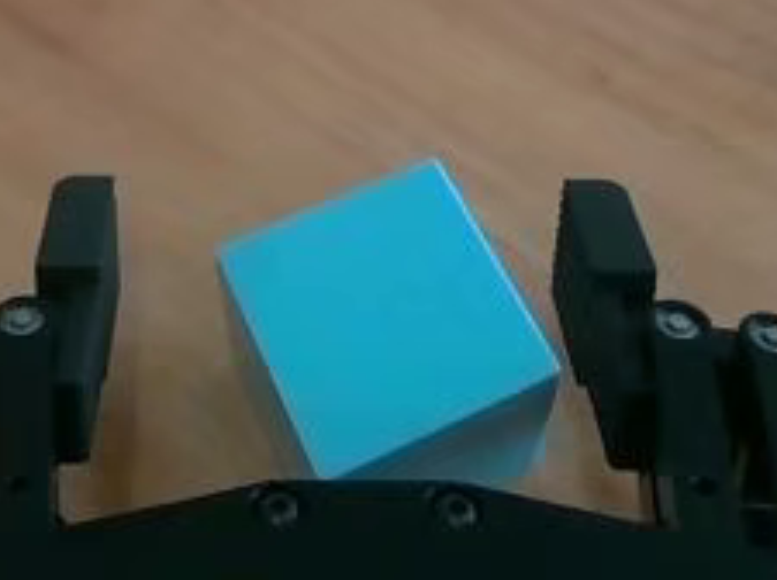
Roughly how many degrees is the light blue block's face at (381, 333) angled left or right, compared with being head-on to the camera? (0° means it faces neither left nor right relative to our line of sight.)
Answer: 2 degrees right
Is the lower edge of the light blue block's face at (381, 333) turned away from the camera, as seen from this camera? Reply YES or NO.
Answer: NO
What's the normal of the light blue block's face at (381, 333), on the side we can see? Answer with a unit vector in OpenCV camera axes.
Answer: [0.03, -0.43, -0.90]
